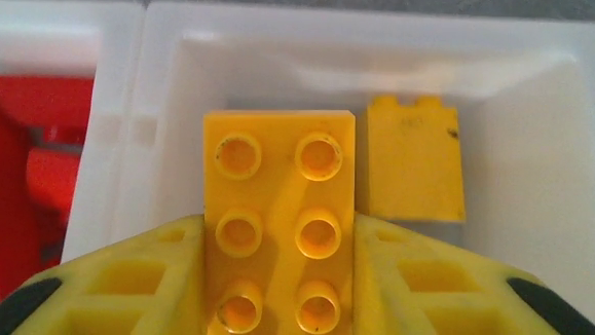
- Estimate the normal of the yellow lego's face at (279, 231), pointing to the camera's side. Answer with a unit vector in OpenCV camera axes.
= (0.04, 0.19, -0.98)
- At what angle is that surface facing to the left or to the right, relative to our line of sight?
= 0 degrees
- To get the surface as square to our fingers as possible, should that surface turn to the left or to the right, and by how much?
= 0 degrees
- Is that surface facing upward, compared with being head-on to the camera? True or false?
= False
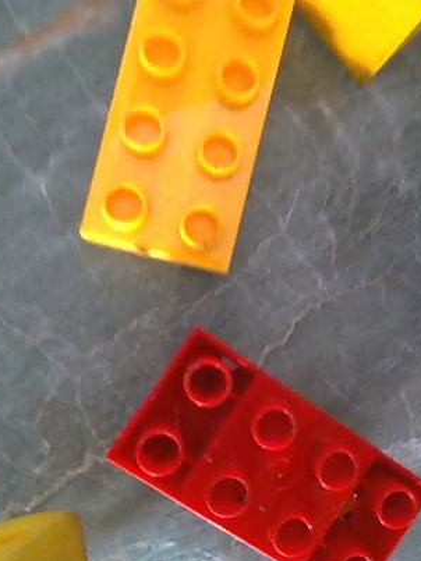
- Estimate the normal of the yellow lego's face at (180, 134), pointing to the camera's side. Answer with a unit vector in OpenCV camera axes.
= (0.10, -0.05, -0.99)
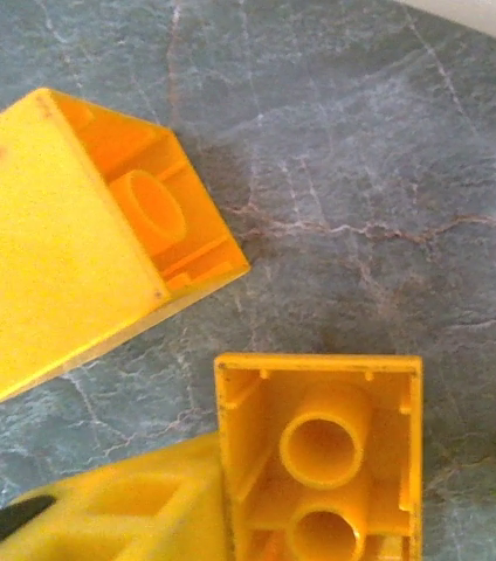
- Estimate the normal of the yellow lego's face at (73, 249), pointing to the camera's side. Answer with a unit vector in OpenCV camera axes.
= (-0.33, 0.15, -0.93)
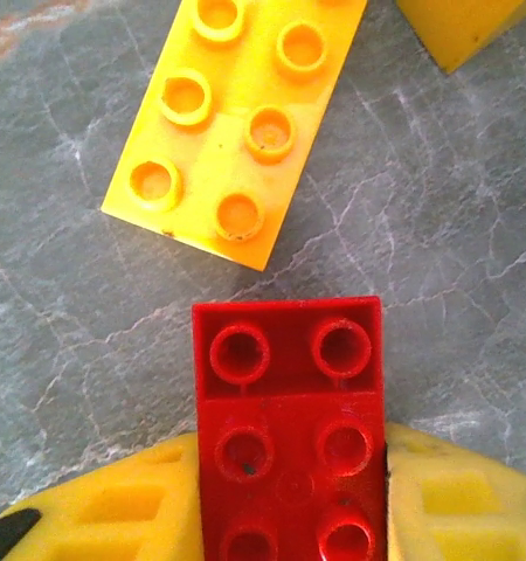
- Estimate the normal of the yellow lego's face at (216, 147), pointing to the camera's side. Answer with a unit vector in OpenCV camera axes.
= (0.04, 0.04, -1.00)
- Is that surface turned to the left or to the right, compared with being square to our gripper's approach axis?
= To the right
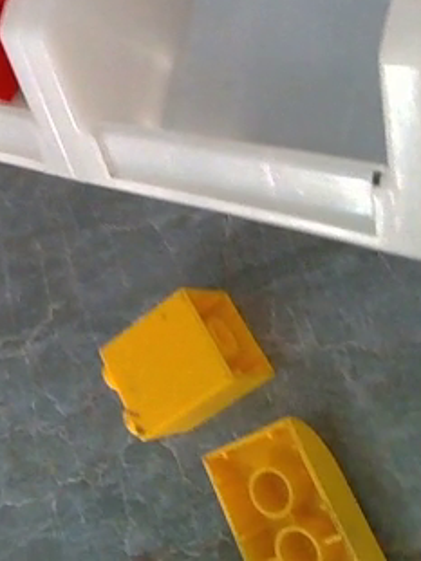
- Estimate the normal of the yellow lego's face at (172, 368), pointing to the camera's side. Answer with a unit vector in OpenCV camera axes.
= (-0.45, -0.05, -0.89)
